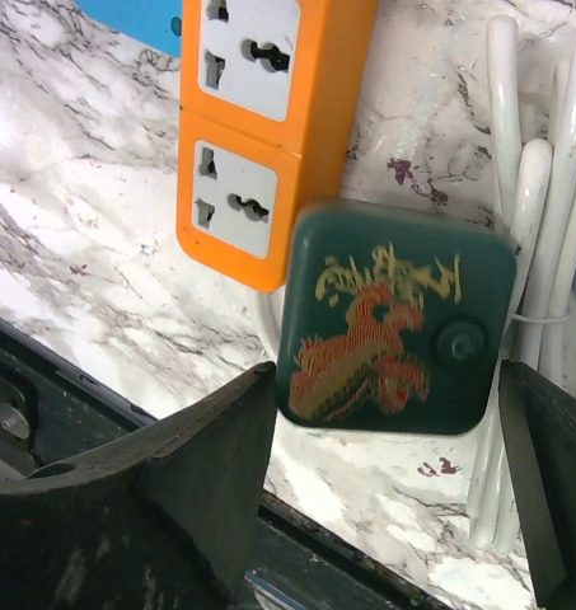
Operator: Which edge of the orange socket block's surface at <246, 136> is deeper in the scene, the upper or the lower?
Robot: the lower edge
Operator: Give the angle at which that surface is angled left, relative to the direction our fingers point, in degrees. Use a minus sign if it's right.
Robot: 22
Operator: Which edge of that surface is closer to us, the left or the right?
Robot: the right edge
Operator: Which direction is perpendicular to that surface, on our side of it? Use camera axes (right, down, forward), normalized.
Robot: x=-0.55, y=0.41, z=-0.73
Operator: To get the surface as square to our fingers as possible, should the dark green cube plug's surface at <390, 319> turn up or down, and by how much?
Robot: turn it down by 32 degrees
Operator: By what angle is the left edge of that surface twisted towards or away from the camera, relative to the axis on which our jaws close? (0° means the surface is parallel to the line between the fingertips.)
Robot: towards the camera by 10 degrees
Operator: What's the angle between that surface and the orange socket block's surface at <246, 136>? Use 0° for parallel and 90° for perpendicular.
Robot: 32 degrees
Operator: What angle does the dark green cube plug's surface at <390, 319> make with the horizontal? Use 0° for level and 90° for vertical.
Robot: 32 degrees
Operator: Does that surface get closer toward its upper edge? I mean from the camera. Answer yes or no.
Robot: yes
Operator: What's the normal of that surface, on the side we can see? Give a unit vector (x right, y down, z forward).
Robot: x=-0.06, y=0.29, z=-0.96
